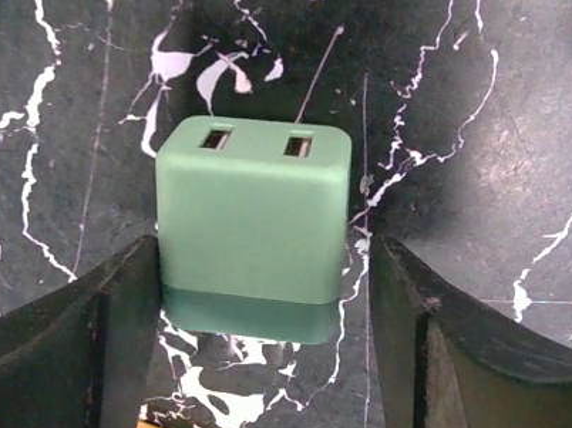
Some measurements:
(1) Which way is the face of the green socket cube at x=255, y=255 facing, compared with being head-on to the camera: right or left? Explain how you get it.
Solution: Normal (right, down, forward): x=-0.14, y=0.47, z=-0.87
Result: Left
